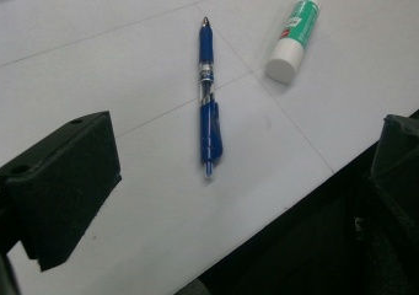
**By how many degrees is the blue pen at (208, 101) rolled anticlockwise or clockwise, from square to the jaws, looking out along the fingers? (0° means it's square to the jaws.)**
6 degrees anticlockwise

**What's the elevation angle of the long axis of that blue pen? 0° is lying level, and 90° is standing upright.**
1 degree

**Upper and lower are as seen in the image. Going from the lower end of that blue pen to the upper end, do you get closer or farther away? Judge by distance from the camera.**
farther away

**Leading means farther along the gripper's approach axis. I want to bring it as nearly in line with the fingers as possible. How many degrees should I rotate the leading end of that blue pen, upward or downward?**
turn it 50 degrees down

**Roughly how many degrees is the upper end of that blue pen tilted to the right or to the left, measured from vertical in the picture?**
3 degrees left

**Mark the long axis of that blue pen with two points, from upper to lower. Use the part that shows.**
(203, 17) and (212, 177)

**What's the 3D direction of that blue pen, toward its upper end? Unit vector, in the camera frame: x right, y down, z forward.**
x=-0.05, y=-0.92, z=0.39

